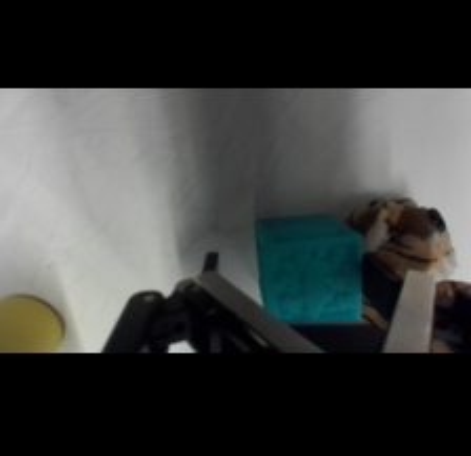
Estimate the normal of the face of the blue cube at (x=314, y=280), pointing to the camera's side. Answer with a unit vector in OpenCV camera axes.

(0.01, 0.22, -0.98)

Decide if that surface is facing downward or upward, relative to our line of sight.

downward

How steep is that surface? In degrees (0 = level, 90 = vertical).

2 degrees

